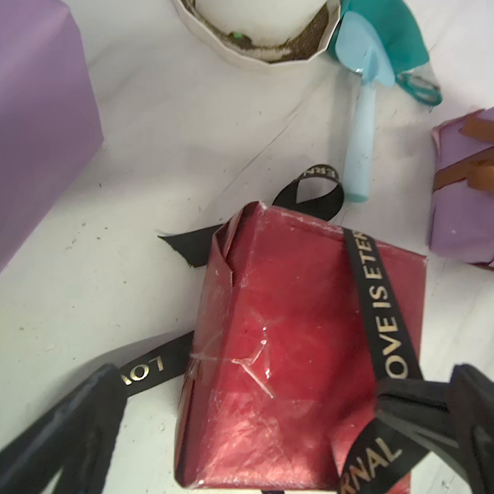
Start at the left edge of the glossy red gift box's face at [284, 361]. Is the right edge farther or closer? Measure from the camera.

Farther.

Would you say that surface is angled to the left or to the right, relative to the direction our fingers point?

Right.

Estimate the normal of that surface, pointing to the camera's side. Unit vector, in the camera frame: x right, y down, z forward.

[0.26, -0.07, -0.96]

